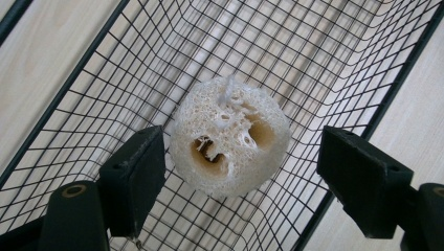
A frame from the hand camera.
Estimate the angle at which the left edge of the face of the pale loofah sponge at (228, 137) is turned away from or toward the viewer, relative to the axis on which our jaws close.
toward by 2°
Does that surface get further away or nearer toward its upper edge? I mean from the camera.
nearer
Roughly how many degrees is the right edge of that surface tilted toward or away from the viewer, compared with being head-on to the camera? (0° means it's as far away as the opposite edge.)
away by 4°
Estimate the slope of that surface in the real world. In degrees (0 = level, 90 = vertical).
15°
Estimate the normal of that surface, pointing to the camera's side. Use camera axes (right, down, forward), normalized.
(0.04, 0.20, -0.98)
